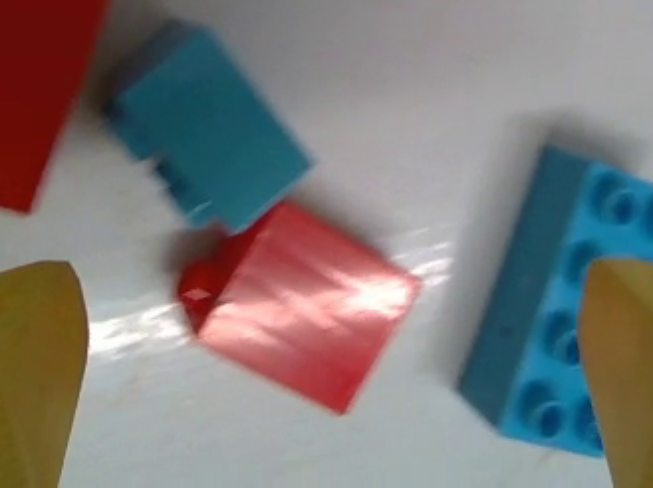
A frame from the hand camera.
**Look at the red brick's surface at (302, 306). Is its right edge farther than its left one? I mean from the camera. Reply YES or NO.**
YES

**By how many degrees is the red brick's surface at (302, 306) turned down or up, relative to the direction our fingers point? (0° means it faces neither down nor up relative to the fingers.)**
up by 23 deg

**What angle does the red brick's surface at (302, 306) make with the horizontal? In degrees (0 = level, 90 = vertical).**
0 deg

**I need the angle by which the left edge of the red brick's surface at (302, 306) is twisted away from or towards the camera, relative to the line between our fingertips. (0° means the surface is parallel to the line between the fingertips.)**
towards the camera by 21 deg

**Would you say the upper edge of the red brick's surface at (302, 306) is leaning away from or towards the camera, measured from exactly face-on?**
towards the camera

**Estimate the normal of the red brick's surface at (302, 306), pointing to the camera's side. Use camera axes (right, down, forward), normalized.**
x=0.35, y=0.31, z=-0.89

